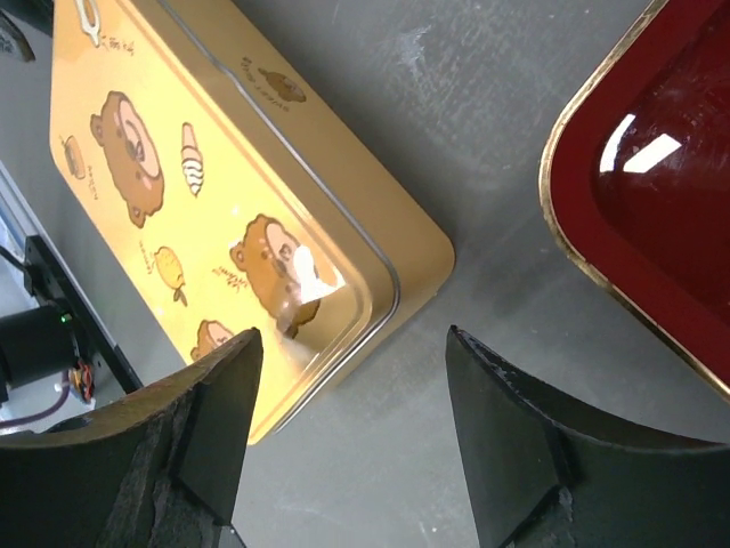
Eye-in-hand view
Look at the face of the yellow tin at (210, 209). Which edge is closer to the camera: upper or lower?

The upper edge

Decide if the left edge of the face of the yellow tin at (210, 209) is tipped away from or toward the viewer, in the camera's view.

Away from the viewer

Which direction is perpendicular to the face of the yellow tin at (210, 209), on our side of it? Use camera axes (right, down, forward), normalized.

x=-0.61, y=0.28, z=-0.74

